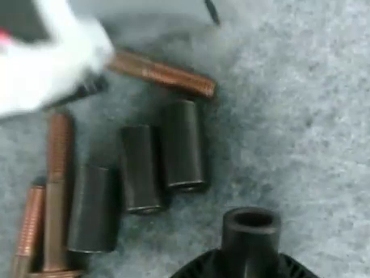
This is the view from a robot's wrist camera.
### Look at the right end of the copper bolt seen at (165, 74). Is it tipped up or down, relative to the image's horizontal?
down

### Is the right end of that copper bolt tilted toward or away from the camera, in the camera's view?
toward

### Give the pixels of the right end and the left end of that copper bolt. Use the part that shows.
(215, 89) and (110, 58)

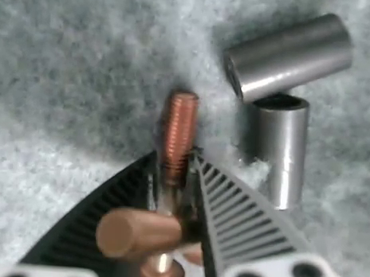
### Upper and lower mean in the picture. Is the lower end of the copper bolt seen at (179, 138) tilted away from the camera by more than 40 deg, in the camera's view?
no

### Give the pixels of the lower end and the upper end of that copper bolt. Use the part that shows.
(171, 186) and (186, 91)

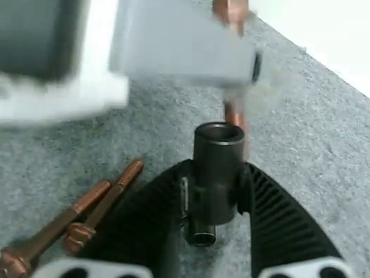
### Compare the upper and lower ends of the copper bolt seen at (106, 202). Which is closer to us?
lower

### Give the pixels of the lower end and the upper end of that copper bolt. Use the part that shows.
(67, 250) and (141, 161)

